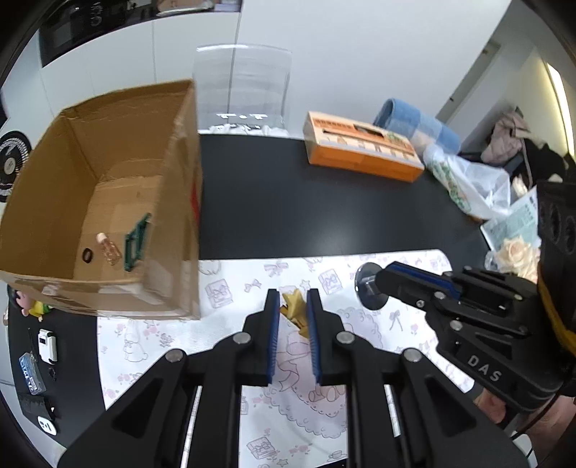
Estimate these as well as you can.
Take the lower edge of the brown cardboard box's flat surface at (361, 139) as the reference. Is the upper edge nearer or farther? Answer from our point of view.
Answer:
Farther
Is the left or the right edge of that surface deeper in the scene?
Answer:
The right edge
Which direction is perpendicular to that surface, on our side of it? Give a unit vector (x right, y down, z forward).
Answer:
[0.21, -0.43, -0.88]
